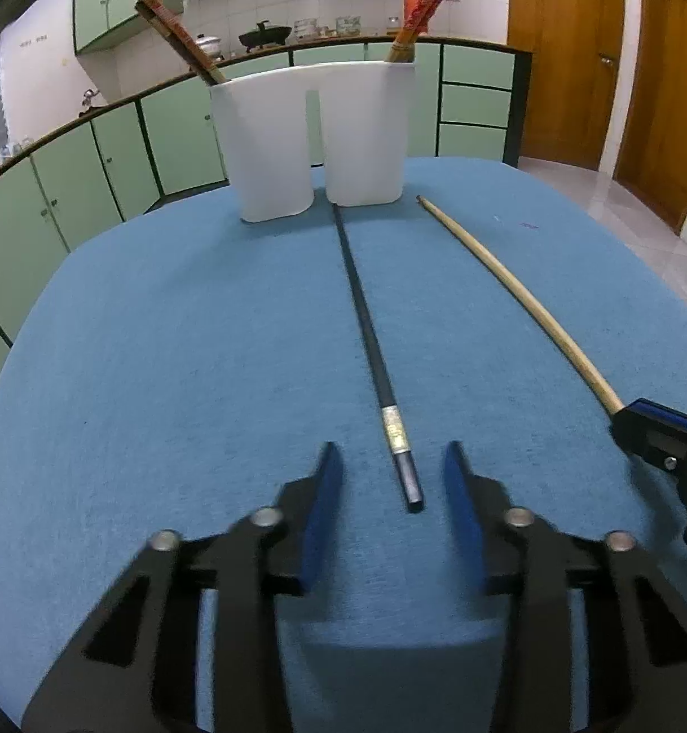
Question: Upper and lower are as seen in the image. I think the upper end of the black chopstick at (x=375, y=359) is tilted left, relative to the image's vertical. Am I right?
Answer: yes

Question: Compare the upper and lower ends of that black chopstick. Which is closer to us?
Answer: lower

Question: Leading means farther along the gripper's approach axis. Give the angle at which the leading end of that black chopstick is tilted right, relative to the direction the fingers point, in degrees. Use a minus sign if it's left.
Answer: -16

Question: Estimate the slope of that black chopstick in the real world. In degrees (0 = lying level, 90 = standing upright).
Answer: 0 deg

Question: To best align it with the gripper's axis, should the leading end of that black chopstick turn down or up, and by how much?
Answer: turn it 35 deg down

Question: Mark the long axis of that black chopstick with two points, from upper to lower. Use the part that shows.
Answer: (x=334, y=206) and (x=417, y=512)

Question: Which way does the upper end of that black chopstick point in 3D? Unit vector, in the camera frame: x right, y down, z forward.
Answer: (-0.14, -0.75, 0.65)

